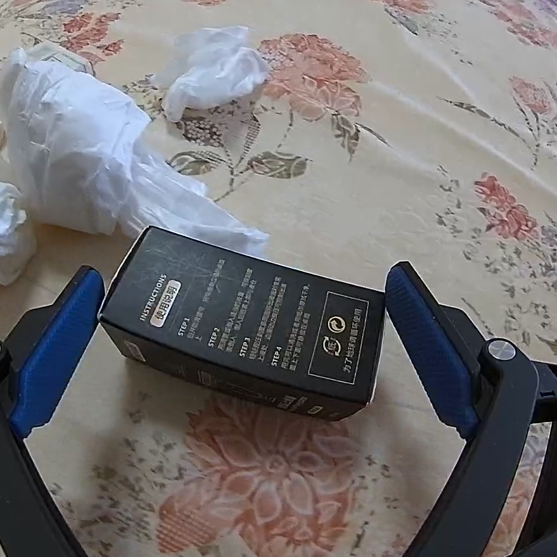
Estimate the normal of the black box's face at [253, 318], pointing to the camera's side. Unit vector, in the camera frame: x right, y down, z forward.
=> (0.14, -0.45, -0.88)
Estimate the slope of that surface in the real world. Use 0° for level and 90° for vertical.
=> 2°.
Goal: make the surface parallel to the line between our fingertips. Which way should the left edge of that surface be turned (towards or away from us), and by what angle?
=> Turn it away from us by 4°.
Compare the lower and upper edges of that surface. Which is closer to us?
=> Lower.
